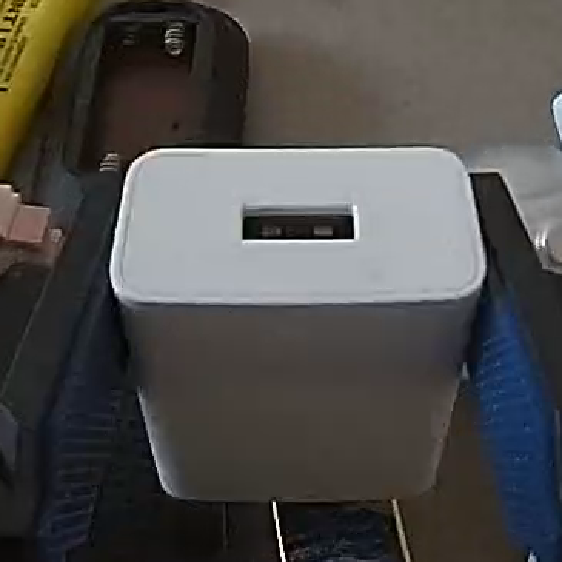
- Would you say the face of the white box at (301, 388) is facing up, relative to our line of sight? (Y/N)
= N
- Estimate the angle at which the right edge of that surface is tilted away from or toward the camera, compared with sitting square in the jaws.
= 0°
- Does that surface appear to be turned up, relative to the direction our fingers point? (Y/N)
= N
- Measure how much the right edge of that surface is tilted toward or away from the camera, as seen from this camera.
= 0°
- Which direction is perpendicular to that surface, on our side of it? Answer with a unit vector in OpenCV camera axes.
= (-0.01, 0.72, -0.69)
